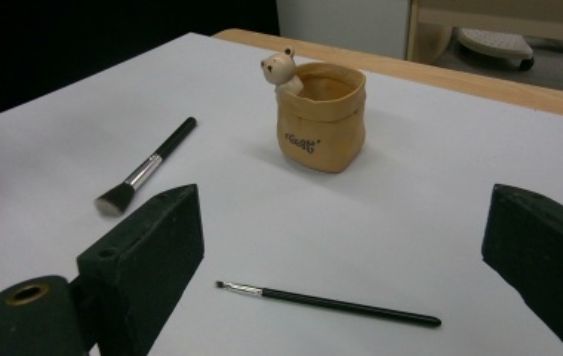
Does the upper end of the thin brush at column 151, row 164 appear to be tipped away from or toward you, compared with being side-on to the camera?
Away
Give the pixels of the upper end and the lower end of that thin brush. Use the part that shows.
column 194, row 119 and column 103, row 214
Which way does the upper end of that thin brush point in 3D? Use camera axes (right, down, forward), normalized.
[0.31, -0.66, 0.68]
